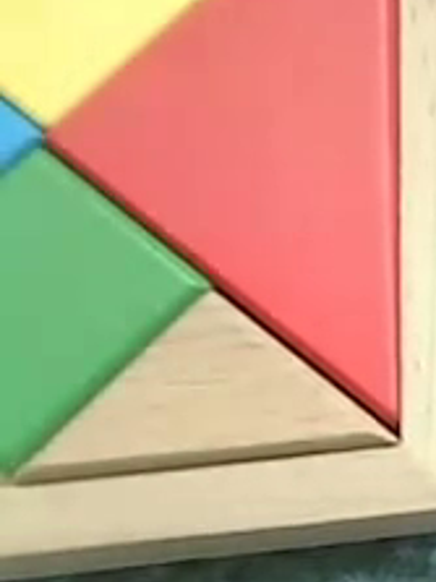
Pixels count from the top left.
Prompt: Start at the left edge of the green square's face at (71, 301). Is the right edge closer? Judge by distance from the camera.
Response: Yes

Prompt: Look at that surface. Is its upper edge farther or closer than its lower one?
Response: Farther

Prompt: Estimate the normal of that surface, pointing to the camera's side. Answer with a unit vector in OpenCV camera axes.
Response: [-0.42, -0.45, -0.79]

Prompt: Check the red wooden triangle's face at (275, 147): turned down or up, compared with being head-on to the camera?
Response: Up

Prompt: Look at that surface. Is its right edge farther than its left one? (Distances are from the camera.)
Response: No

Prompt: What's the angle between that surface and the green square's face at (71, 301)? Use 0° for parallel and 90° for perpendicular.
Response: 2°

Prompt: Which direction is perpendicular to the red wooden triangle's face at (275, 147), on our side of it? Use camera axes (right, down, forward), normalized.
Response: [-0.39, -0.47, -0.79]

